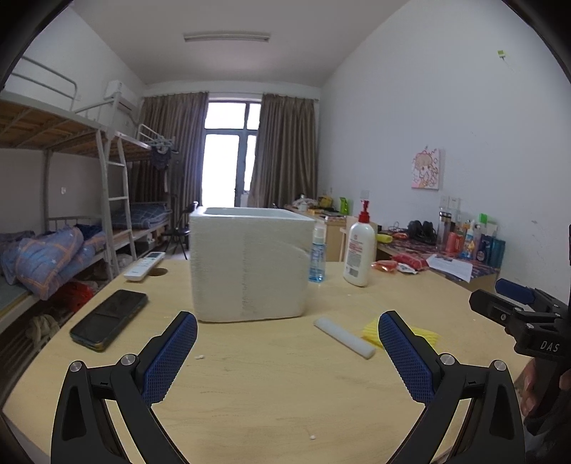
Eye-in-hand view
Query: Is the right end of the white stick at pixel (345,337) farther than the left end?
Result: Nope.
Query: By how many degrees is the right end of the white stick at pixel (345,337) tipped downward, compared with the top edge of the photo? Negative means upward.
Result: 33
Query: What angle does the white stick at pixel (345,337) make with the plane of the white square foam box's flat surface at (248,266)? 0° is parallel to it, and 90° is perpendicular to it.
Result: 73°.
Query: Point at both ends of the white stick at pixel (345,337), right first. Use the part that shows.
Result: (373,355) and (316,318)
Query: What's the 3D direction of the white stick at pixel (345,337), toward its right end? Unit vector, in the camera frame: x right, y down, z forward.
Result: (0.57, 0.19, -0.80)
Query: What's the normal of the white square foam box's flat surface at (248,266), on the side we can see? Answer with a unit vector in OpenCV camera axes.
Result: (0.30, 0.20, -0.93)
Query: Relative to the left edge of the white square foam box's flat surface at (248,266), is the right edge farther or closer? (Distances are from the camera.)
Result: Farther.
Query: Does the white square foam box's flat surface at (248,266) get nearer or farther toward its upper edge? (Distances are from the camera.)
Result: Nearer.
